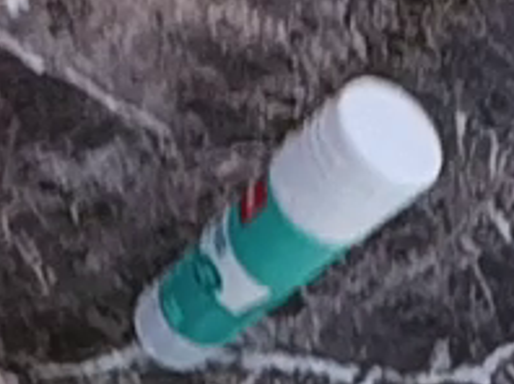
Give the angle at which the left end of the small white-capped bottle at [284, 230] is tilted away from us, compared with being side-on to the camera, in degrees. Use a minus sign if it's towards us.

45

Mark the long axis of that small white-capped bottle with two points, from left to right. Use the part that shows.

[150, 355] and [424, 110]

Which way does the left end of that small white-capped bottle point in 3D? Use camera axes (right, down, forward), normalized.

[-0.52, 0.53, 0.67]

